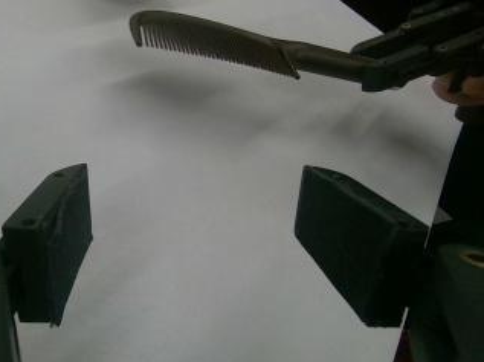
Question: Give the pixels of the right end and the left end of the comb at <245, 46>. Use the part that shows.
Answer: <372, 73> and <129, 23>

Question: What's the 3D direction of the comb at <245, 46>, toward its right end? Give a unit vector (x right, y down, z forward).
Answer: (0.90, 0.11, 0.41)

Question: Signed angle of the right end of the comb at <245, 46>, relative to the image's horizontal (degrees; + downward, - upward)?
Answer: 12

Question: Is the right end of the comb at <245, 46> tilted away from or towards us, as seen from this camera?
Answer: away

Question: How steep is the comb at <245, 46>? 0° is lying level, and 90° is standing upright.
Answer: 8 degrees

